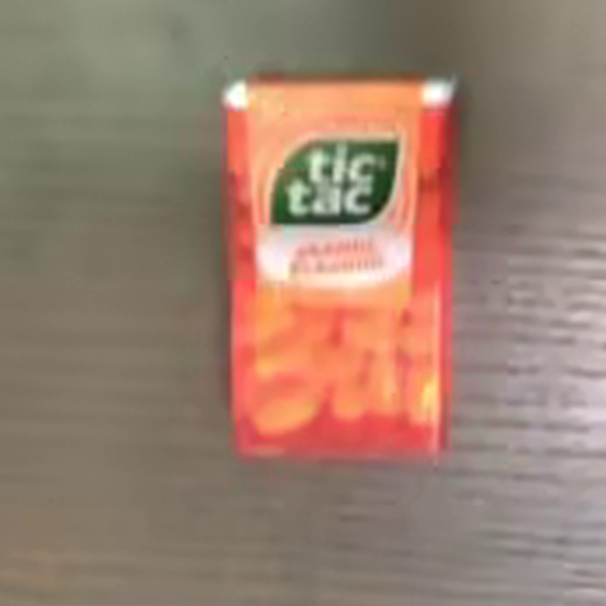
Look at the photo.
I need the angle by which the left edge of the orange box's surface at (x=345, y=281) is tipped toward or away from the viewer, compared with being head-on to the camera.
away by 2 degrees

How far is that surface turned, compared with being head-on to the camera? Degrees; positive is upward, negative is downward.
-19

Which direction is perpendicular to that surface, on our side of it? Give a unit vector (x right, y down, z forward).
x=-0.07, y=0.34, z=-0.94

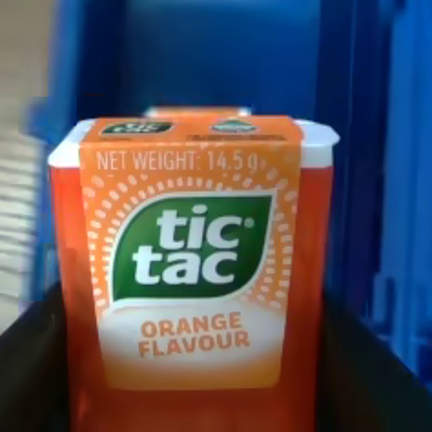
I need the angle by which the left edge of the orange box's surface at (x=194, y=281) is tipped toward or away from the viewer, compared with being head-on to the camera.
toward by 1 degree

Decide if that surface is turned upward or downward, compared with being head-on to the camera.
down

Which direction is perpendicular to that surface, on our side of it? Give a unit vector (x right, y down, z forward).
x=0.04, y=0.39, z=-0.92

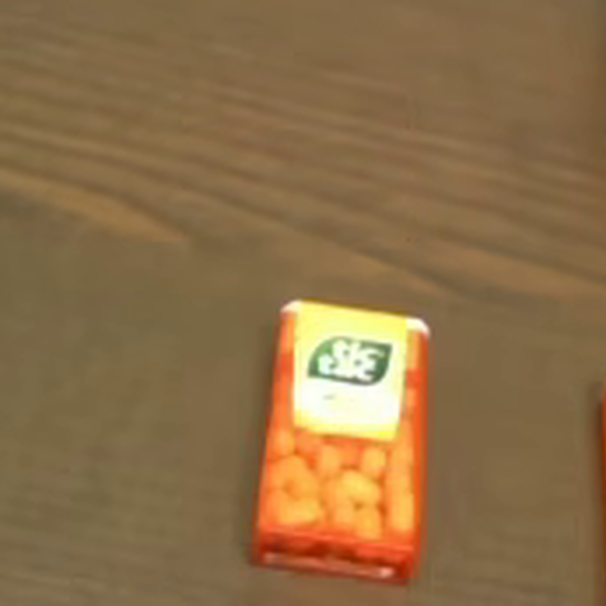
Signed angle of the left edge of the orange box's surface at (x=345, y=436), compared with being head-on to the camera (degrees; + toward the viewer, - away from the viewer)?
9

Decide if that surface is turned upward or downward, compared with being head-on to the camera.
up

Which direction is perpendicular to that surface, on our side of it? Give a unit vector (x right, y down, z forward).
x=0.11, y=-0.59, z=-0.80

